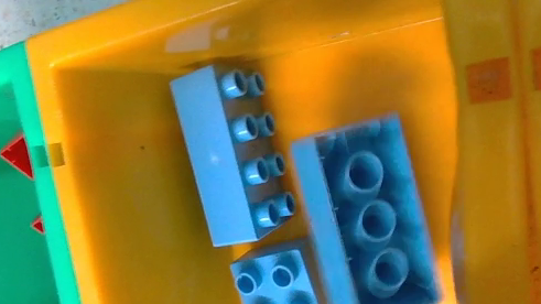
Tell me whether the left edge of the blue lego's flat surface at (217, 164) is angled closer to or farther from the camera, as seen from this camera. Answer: Farther.
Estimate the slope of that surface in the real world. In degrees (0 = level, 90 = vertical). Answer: 2°.
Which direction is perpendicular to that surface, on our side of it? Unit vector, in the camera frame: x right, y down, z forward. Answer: (-0.40, 0.11, -0.91)
